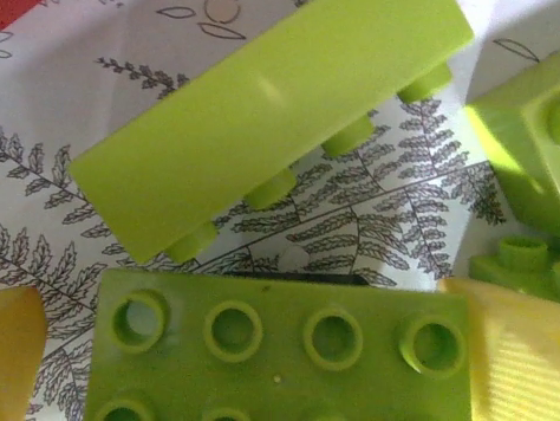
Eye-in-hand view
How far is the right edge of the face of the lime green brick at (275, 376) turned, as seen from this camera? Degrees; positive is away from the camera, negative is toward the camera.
5
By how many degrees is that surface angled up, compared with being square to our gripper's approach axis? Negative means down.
40
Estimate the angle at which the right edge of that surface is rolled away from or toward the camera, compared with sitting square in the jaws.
0 deg
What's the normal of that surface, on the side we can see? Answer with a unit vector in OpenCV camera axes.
[0.10, -0.10, -0.99]
